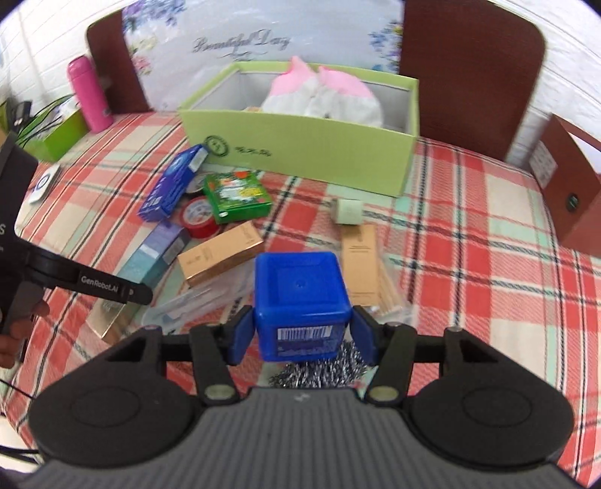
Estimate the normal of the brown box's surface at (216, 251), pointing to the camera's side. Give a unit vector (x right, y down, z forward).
x=-0.04, y=-0.54, z=-0.84
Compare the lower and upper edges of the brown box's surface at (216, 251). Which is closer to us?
The lower edge.
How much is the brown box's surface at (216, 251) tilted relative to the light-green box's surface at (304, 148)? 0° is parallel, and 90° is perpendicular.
88°.
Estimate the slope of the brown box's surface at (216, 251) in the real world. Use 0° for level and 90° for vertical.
1°.
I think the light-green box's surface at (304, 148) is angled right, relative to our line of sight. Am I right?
No.
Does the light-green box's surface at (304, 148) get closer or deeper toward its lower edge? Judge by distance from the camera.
Deeper.
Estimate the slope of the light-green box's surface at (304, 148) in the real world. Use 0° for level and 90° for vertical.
89°.
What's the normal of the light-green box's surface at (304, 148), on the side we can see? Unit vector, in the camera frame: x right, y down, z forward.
x=-0.31, y=0.82, z=-0.47
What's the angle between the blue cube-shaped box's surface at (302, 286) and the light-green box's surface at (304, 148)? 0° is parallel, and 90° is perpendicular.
72°.
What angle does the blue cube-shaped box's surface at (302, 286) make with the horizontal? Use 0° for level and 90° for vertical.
17°.
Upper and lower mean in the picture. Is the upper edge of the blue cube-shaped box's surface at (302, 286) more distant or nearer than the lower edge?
More distant.
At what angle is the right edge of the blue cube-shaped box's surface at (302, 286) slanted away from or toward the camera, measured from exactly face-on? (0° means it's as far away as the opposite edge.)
2° away from the camera.
